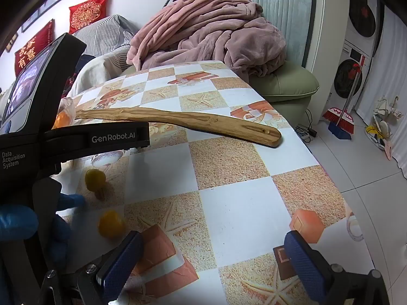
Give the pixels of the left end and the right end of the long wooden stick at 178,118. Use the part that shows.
76,114 and 280,139
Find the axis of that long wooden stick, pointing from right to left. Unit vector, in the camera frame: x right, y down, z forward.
x=-0.93, y=-0.22, z=0.30
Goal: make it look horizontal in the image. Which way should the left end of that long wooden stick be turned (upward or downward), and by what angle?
Turn it downward by 7 degrees
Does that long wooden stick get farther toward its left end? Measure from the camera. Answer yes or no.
Yes
